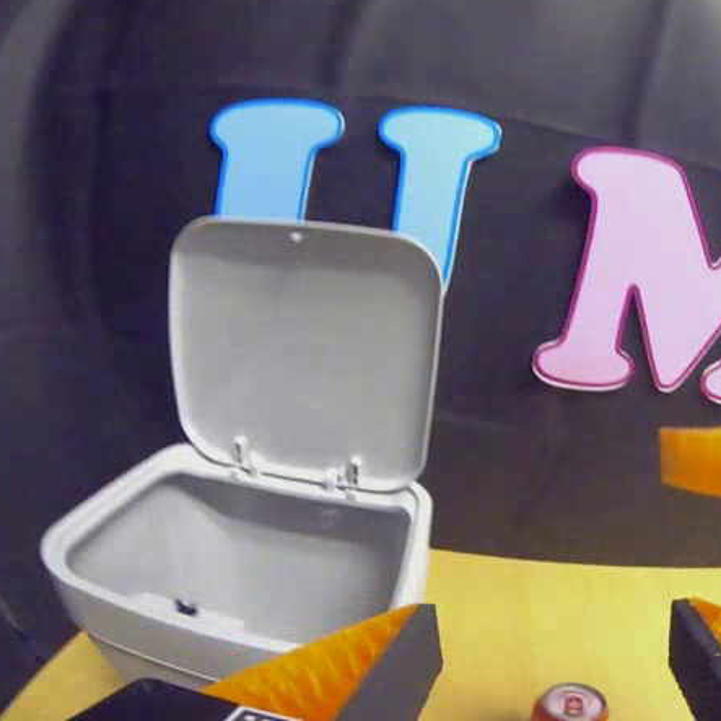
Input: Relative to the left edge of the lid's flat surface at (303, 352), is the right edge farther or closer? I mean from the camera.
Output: closer
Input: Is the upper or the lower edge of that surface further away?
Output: the lower edge
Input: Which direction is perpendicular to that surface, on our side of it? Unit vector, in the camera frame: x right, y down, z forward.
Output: (-0.25, 0.35, -0.90)
